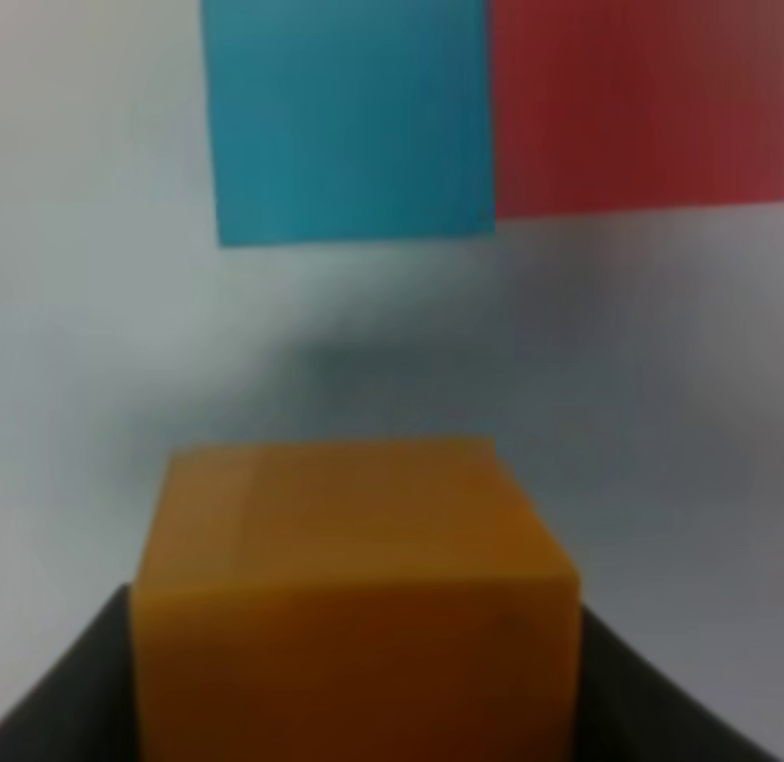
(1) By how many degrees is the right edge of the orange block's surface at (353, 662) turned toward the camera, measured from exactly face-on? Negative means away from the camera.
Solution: -5
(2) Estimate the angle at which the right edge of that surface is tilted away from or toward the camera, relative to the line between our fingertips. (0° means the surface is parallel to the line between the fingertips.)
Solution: toward by 1°
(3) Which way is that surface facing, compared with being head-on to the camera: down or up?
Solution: down
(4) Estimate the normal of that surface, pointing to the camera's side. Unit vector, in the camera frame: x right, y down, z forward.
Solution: [0.12, 0.17, -0.98]
